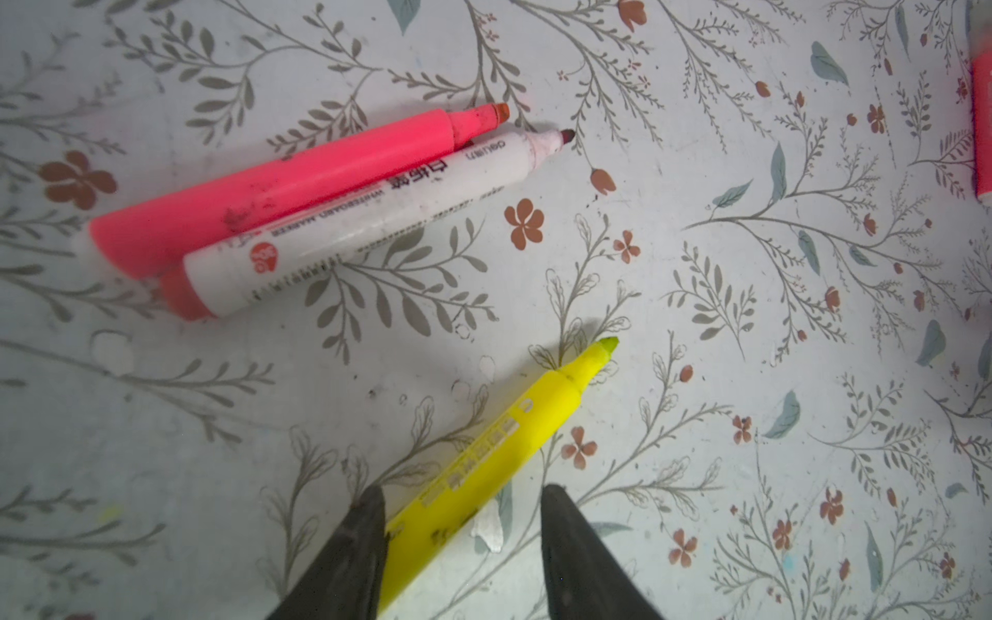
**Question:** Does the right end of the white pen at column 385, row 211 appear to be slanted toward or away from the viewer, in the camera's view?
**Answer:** Away from the viewer

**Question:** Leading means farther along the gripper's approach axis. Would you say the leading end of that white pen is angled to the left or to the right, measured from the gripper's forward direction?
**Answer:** To the right

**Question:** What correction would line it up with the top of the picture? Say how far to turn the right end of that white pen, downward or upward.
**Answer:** Turn it 23 degrees downward

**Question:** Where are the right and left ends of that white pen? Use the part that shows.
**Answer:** column 573, row 130 and column 168, row 305

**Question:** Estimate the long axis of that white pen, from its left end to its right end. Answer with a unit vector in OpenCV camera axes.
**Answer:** [0.82, -0.45, 0.35]

